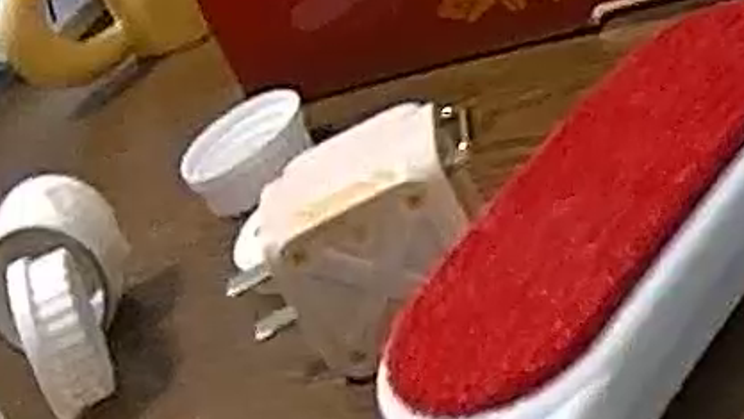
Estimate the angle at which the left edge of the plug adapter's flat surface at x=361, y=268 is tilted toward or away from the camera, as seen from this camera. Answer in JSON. {"direction": "away", "degrees": 2}
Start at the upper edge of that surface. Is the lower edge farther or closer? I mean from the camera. Farther
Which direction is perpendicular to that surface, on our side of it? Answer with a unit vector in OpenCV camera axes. [-0.02, 0.48, -0.88]
